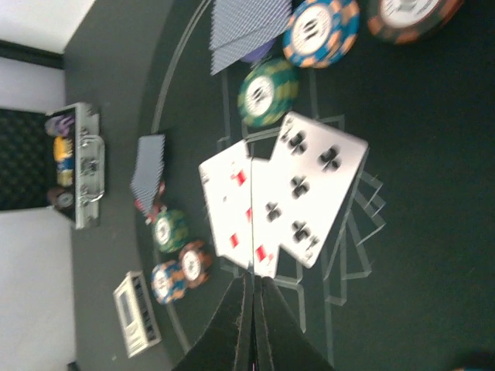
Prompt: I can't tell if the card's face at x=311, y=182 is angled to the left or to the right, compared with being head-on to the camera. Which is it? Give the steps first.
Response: Normal (right, down, forward): (-0.72, 0.03, -0.69)
Result: left

